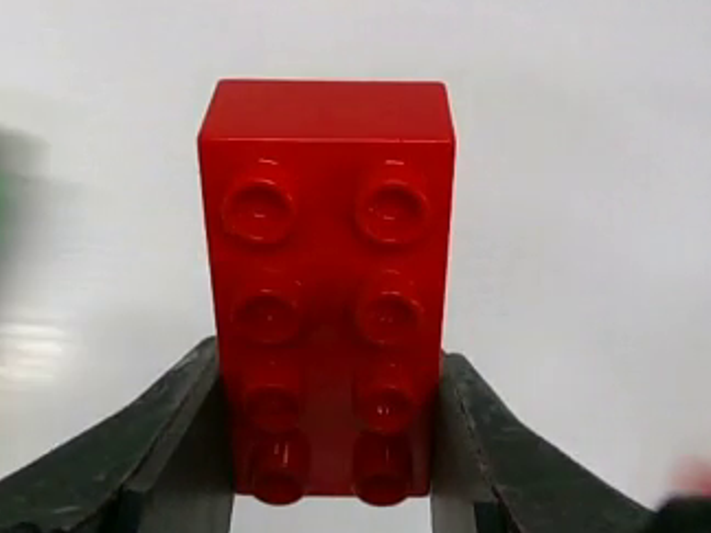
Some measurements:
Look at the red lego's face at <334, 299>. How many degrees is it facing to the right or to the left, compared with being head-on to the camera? 1 degree left
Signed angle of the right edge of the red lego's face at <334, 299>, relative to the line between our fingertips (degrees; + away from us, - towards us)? 2
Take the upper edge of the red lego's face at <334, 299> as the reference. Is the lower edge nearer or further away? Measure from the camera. Further away
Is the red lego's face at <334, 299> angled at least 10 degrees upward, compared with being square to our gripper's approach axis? Yep
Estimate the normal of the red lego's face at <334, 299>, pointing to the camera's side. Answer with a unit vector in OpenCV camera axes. x=0.01, y=0.52, z=-0.85
